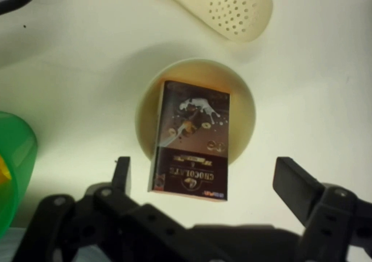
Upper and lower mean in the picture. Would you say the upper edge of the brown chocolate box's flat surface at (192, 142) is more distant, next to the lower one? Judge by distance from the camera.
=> yes
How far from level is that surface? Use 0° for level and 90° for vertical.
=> 28 deg
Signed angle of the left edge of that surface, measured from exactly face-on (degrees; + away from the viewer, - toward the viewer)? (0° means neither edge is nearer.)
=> -15
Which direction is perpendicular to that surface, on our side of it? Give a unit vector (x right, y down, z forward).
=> [0.23, -0.20, -0.95]
